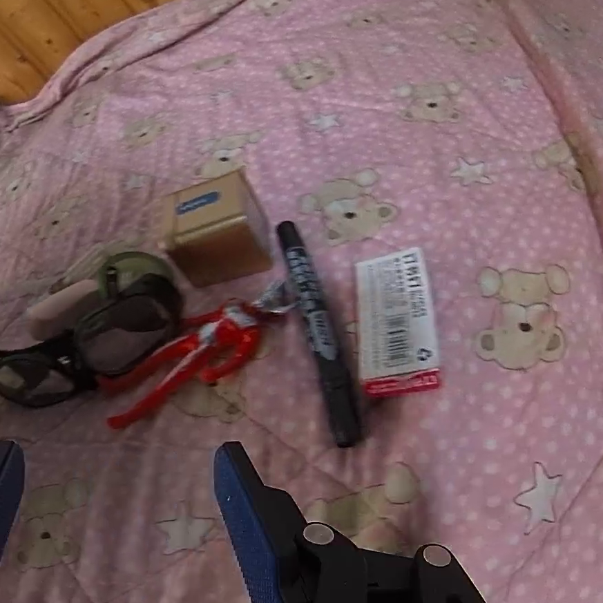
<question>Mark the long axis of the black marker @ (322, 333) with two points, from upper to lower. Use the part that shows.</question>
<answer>(283, 222) and (351, 446)</answer>
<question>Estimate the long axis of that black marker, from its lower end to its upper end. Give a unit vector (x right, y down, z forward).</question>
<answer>x=-0.25, y=-0.78, z=0.57</answer>
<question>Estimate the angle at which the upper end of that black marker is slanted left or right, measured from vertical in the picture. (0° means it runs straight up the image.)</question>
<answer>17° left.</answer>
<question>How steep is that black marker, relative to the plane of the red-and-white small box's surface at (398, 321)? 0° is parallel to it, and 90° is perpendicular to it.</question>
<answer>9°.</answer>
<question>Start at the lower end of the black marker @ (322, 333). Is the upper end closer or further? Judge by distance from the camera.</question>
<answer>Further.</answer>
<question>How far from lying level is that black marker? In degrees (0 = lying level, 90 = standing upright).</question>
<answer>1°.</answer>
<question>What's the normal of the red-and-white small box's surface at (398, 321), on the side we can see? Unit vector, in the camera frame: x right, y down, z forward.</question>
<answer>x=-0.41, y=-0.58, z=-0.70</answer>
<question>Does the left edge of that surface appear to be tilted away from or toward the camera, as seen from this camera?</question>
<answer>Away.</answer>
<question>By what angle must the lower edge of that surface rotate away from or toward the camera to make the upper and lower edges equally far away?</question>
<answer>Turn it 35° away from the camera.</answer>
